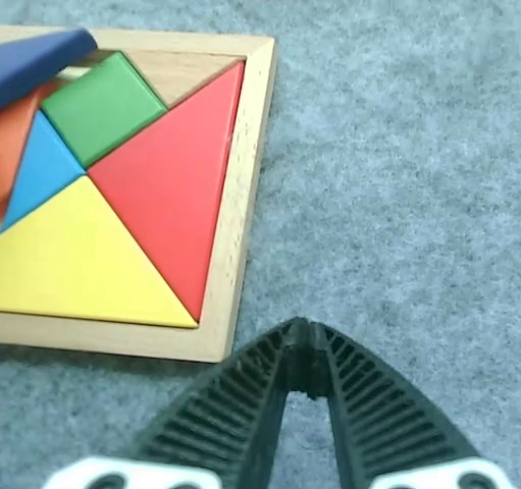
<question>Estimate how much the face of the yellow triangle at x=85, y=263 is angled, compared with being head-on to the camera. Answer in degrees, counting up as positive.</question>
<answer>16</answer>
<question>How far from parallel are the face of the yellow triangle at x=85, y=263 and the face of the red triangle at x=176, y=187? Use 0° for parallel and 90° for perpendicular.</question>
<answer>1 degree.</answer>
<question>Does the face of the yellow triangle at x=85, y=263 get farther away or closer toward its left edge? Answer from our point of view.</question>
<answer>Farther away.</answer>
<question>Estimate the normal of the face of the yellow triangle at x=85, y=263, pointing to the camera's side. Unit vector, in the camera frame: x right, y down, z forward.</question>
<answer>(-0.19, -0.27, -0.94)</answer>
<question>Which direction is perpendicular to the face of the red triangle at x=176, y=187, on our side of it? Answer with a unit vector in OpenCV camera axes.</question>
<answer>(-0.17, -0.28, -0.94)</answer>
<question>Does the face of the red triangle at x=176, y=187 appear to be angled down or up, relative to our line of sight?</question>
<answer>Up.</answer>
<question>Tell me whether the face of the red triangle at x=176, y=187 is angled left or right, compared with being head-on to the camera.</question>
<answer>Left.</answer>
